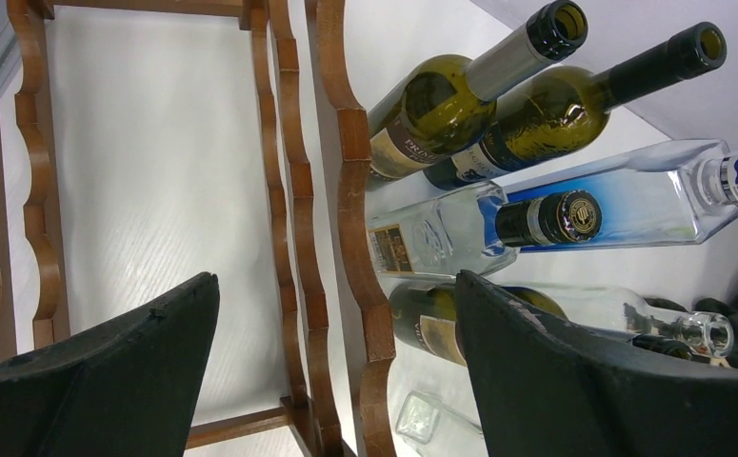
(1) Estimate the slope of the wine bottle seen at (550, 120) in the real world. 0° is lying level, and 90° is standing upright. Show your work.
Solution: Ends: right (719, 29); left (430, 184)
Axis, left to right (right, down, forward): (0.46, -0.23, -0.86)
Up: (0.37, -0.09, -0.92)
Result: 80 deg
